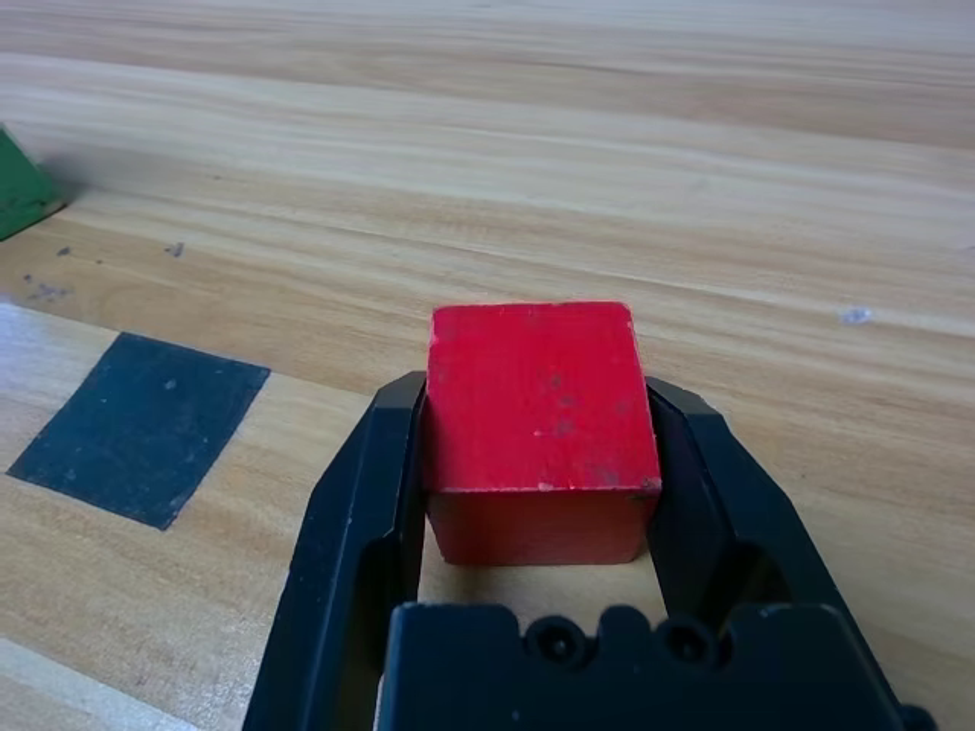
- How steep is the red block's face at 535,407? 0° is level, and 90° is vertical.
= 8°.
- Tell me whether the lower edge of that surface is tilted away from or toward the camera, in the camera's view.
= Toward.
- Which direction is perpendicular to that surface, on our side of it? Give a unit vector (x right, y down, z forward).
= [-0.03, -0.55, -0.83]
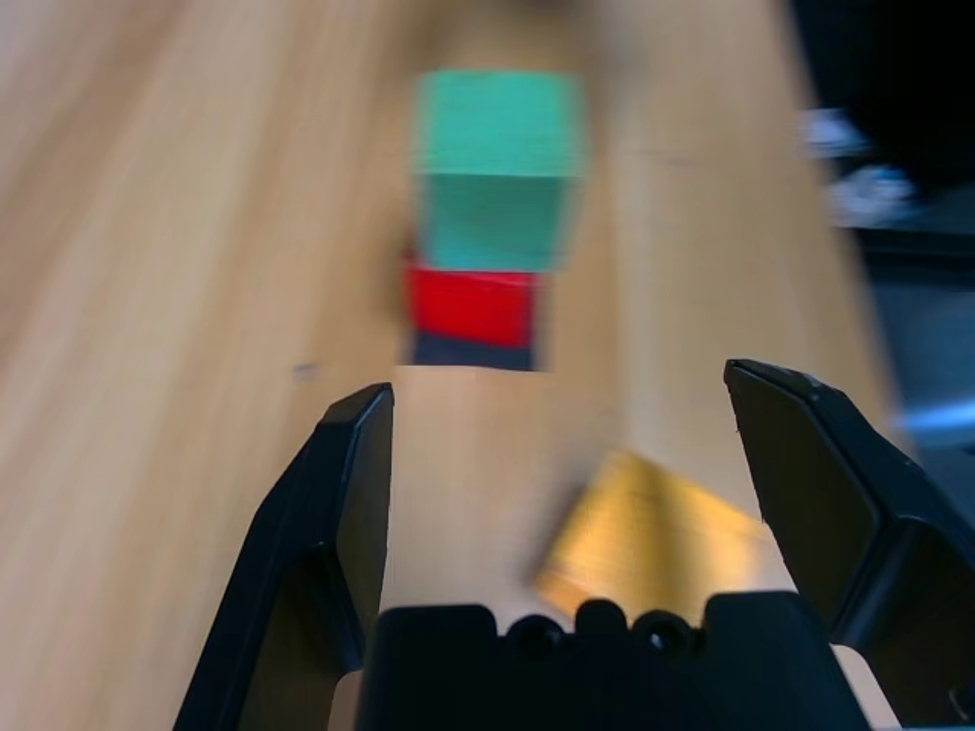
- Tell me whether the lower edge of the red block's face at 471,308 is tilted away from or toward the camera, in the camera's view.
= Away.
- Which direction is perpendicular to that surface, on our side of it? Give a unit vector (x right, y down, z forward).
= [-0.15, 0.87, -0.48]
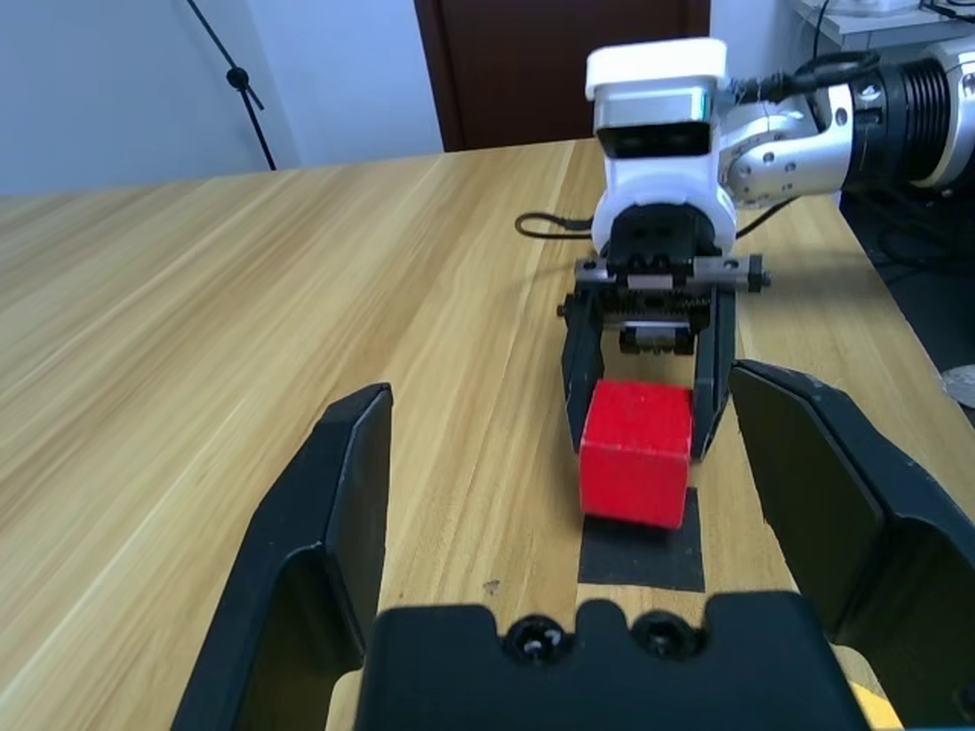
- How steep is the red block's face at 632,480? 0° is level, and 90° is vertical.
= 84°.
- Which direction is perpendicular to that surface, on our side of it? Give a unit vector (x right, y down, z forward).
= [-0.34, 0.51, -0.79]
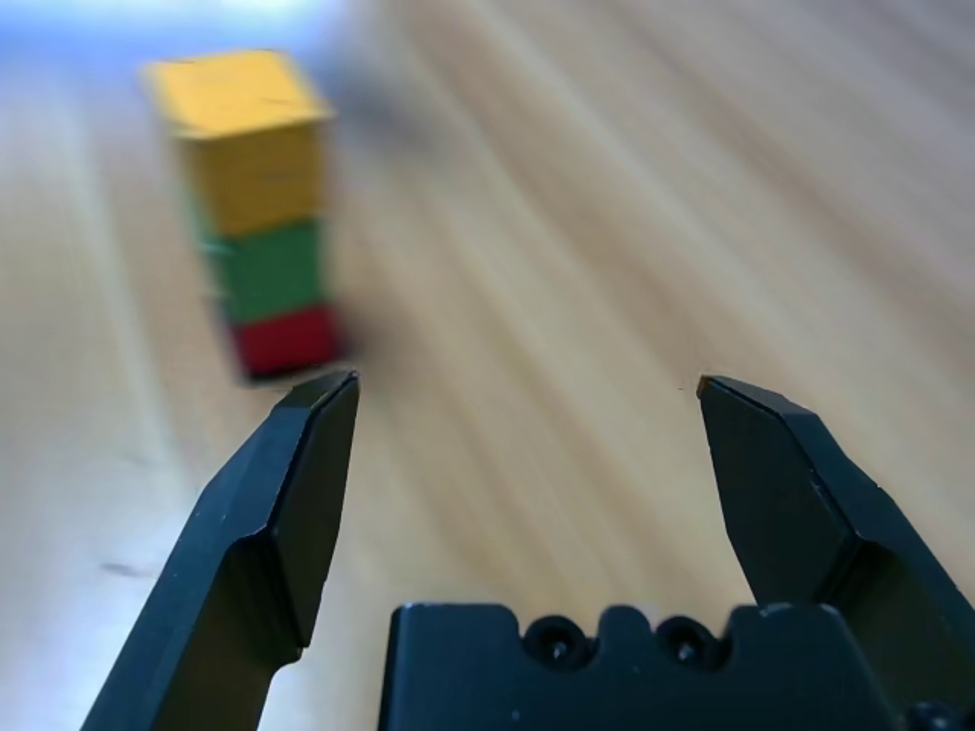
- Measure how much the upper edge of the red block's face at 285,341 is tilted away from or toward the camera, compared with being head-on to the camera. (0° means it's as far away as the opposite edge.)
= 48° toward.
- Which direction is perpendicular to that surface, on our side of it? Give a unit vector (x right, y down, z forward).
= [0.43, 0.75, -0.50]
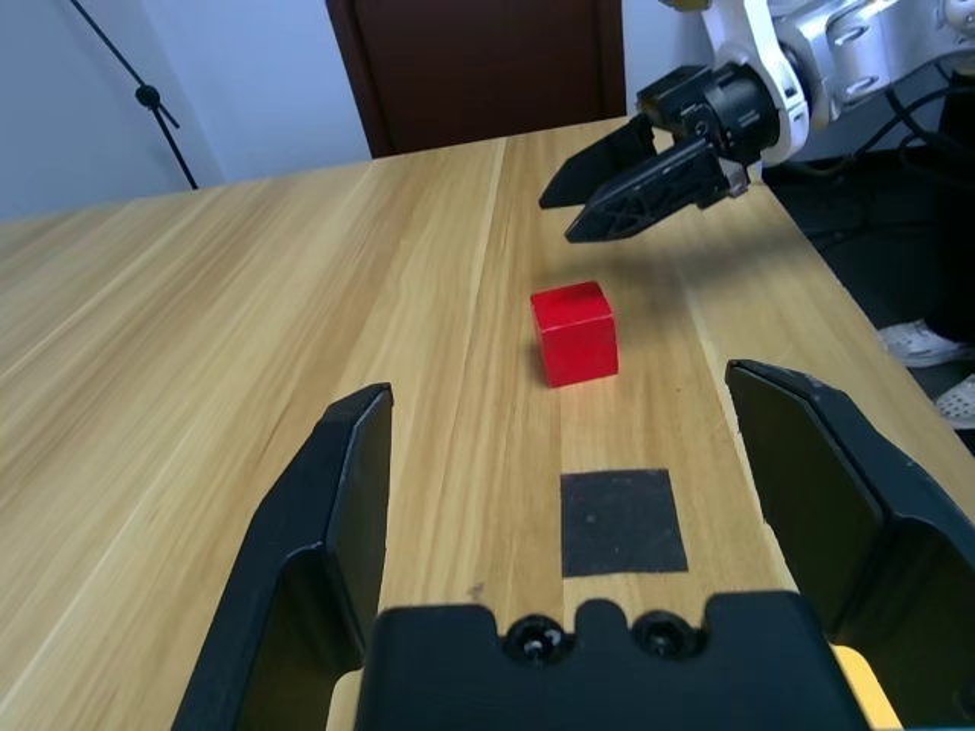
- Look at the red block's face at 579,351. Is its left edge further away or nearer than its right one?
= Nearer.
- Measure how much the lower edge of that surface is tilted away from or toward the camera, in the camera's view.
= 29° away.
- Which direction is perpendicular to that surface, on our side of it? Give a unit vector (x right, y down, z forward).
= [0.11, 0.49, -0.87]
